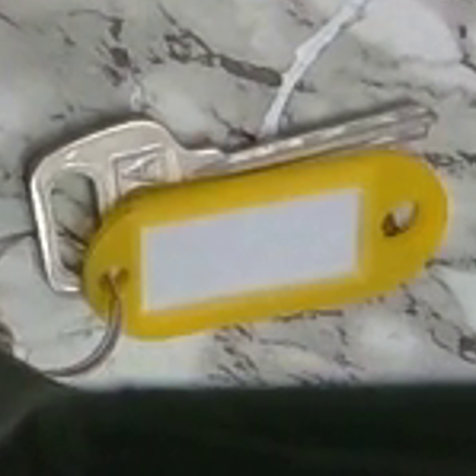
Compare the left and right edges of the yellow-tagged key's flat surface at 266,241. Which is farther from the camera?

Right

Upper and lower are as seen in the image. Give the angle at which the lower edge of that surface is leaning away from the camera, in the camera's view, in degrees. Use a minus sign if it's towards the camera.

30

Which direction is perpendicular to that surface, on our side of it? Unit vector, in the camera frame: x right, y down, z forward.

(0.41, 0.45, -0.80)

